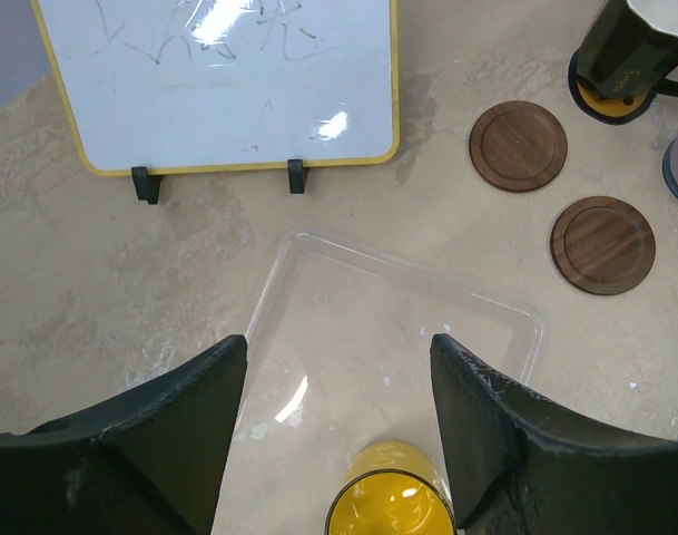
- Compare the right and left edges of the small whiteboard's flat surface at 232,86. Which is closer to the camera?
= Right.
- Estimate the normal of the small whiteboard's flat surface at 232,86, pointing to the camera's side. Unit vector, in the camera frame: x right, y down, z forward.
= (-0.09, 0.40, -0.91)
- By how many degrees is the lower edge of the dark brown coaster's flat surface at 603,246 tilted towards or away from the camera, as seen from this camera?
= 12° towards.
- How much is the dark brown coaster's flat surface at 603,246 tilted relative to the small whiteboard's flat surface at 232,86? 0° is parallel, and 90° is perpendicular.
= 32°.
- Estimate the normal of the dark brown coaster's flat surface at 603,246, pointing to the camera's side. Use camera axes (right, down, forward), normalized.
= (-0.13, -0.15, -0.98)
